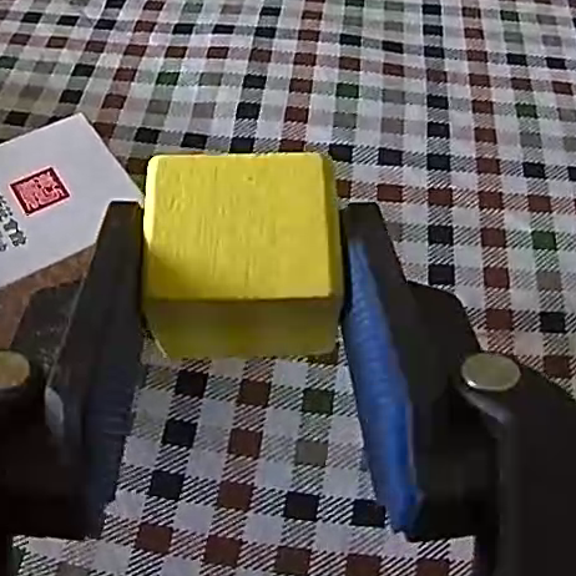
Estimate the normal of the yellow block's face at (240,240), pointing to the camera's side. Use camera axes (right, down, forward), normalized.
(0.01, -0.35, -0.94)
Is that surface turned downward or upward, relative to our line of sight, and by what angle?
Upward by 24 degrees
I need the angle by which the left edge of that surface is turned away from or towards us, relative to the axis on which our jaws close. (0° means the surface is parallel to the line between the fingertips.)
Away from us by 3 degrees
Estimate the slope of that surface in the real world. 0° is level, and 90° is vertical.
12 degrees
